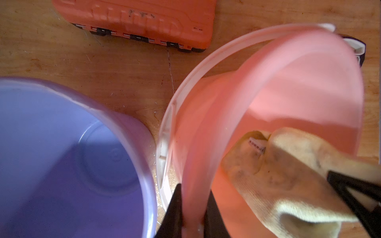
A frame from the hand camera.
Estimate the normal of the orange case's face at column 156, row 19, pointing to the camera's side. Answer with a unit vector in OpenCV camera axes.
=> [0.13, 0.06, -0.99]
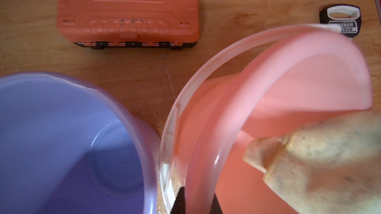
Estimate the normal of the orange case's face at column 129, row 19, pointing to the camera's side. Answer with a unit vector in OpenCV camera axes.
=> [0.03, -0.15, -0.99]
